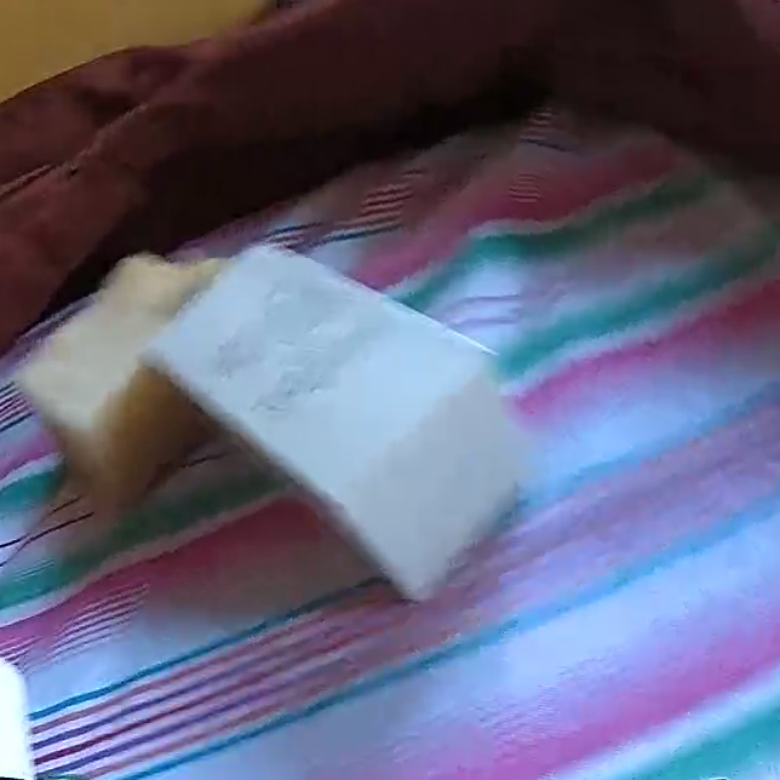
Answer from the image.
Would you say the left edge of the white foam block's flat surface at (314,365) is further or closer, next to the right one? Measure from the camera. further
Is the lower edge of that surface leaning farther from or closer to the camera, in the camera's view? closer
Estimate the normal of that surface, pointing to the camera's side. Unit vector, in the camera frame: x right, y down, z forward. (-0.31, -0.62, -0.72)
